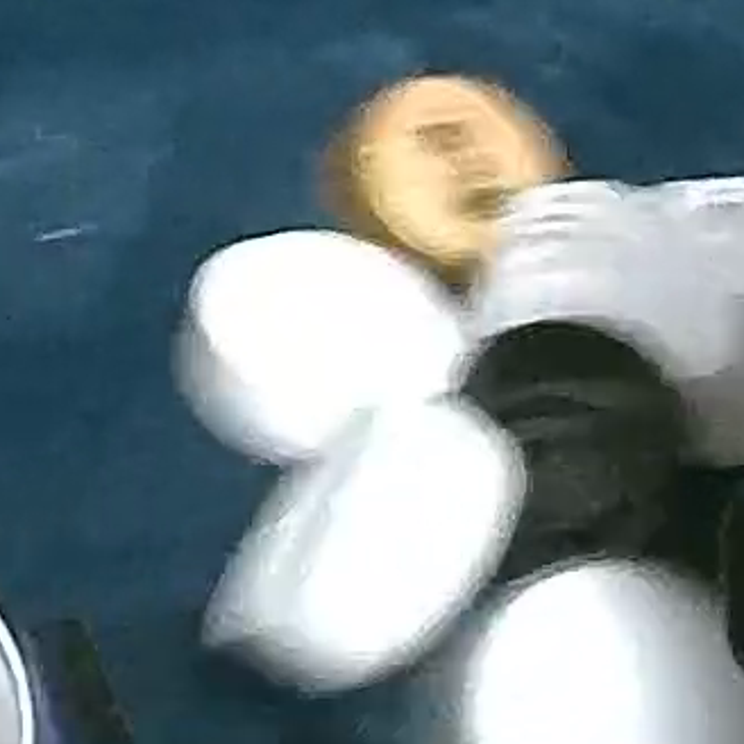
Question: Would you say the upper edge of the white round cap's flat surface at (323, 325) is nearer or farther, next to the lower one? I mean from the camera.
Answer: Farther

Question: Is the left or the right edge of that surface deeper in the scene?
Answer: The right edge

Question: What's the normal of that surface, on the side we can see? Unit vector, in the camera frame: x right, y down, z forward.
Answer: [0.34, -0.61, -0.72]

